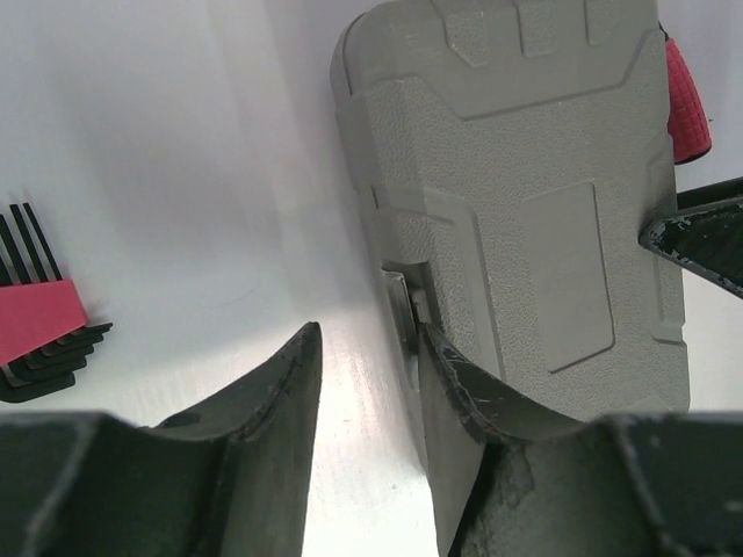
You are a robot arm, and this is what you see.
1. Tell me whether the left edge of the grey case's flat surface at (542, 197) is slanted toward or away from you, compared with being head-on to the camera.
toward me
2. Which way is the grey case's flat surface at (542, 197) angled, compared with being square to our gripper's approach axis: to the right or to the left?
to the right
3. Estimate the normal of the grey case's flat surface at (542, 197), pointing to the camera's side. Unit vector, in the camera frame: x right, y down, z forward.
(0.32, 0.13, -0.94)
